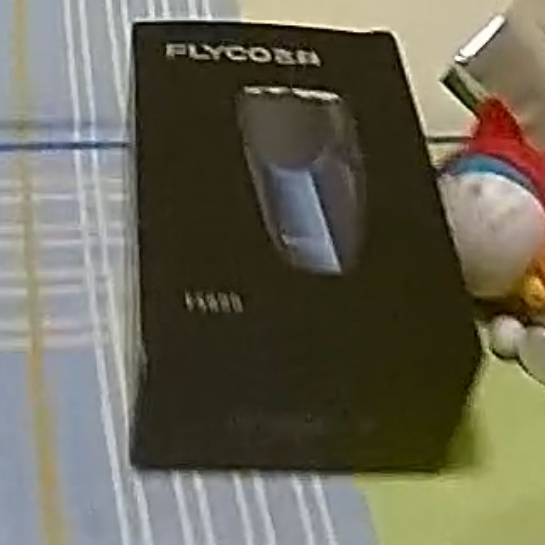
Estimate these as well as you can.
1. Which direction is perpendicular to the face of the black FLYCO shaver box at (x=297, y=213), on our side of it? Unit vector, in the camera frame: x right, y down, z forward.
(0.17, -0.66, -0.73)
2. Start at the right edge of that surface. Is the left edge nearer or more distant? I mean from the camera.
Nearer
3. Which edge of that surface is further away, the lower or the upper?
The upper edge
